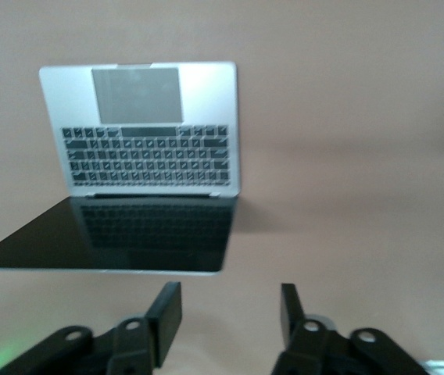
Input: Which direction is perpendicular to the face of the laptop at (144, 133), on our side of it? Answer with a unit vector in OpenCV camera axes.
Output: x=-0.14, y=0.34, z=-0.93
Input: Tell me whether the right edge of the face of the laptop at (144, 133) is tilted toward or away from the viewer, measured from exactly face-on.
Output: Toward.
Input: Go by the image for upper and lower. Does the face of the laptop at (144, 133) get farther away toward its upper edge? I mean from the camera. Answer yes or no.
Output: No.
